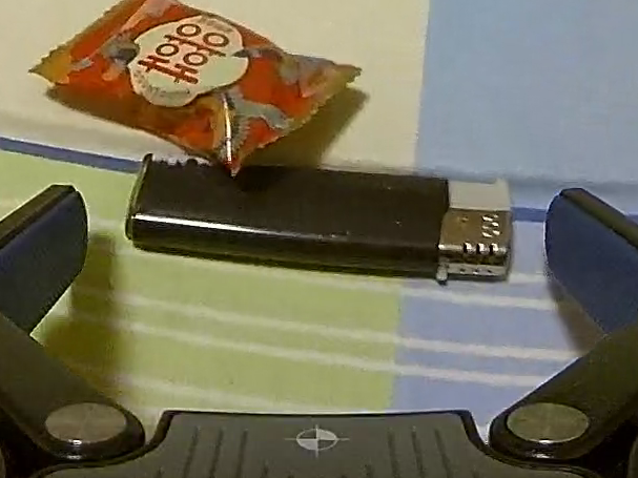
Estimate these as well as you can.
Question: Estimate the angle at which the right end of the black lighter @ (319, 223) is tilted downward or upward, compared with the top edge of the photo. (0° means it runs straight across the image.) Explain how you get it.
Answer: Ends: right (513, 233); left (127, 204)
Result: 4 degrees down.

